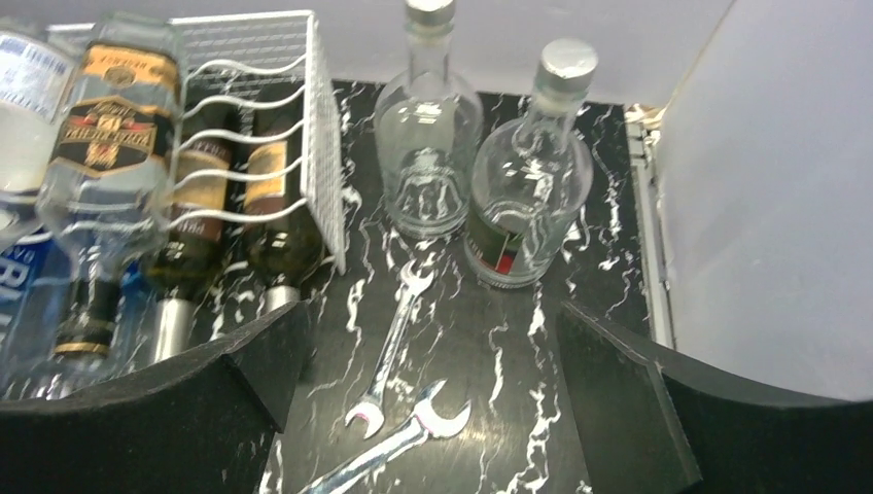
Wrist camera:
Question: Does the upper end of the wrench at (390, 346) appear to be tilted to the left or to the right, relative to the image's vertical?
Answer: To the right

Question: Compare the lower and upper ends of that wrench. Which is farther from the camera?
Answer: The upper end

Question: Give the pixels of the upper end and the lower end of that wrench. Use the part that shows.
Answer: (420, 263) and (359, 437)

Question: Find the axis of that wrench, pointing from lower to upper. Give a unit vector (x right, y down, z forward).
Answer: x=0.29, y=-0.84, z=0.46

